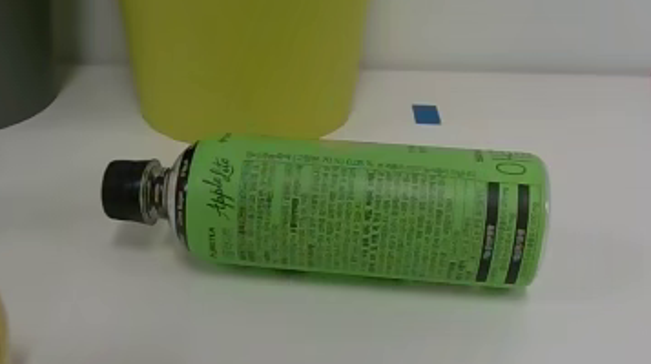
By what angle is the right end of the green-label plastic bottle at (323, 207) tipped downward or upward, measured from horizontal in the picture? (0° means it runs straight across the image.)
3 deg down

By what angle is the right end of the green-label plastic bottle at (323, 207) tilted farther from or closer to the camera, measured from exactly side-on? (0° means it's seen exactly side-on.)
4 deg closer

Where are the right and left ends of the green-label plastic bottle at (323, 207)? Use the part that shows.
(547, 220) and (103, 193)

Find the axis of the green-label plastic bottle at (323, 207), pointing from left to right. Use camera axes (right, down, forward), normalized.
(1.00, 0.06, -0.07)

